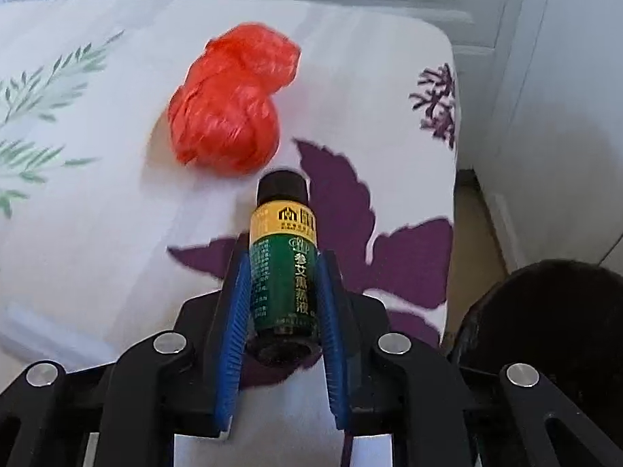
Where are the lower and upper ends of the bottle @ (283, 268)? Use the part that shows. (285, 365) and (281, 169)
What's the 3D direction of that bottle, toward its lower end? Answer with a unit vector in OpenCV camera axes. x=0.06, y=0.79, z=-0.62
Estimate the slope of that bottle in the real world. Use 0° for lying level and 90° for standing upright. 2 degrees
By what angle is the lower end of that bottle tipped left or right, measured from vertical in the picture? 1 degree right
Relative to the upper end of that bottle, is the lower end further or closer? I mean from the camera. Closer
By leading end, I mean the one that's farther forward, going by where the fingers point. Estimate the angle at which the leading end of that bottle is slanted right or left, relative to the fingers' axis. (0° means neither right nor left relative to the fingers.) 1 degree left
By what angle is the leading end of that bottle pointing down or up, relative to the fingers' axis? 27 degrees up
